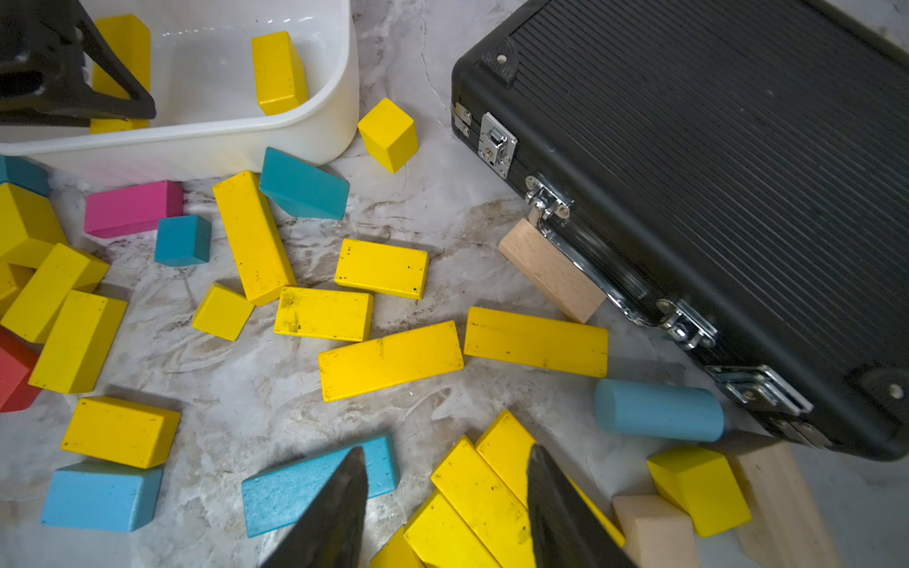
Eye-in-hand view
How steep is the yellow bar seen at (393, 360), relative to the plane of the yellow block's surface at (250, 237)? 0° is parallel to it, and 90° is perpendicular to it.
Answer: 1 deg
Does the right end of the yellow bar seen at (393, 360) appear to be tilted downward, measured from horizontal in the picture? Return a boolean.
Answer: false
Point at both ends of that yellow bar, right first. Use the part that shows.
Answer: (459, 341) and (321, 381)
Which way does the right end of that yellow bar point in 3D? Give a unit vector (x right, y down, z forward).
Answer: x=0.96, y=-0.26, z=0.06
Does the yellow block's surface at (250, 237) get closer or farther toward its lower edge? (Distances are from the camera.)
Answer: closer
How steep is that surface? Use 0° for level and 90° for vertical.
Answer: 1 deg
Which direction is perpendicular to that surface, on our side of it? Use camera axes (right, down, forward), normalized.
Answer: x=-0.02, y=-0.22, z=-0.97
